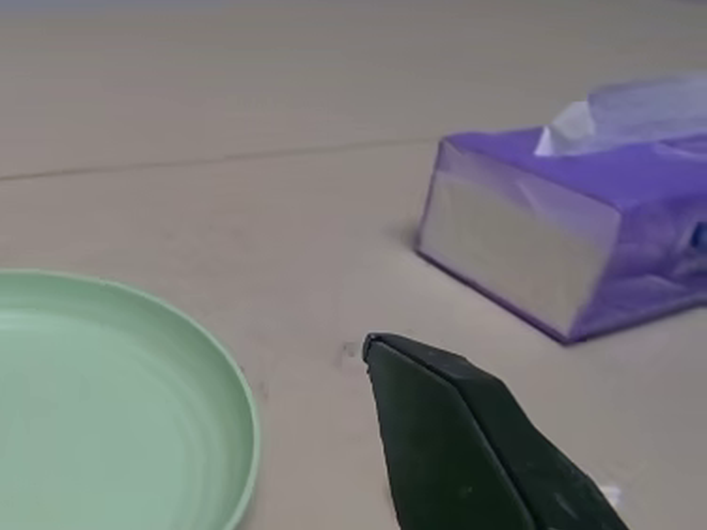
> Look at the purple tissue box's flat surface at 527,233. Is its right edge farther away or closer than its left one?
Closer
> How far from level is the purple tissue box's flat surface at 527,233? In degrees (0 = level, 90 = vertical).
87°
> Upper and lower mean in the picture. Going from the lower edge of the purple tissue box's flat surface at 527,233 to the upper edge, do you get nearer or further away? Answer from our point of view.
Nearer
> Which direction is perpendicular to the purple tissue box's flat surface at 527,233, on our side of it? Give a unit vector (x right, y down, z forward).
(-0.79, 0.14, -0.60)
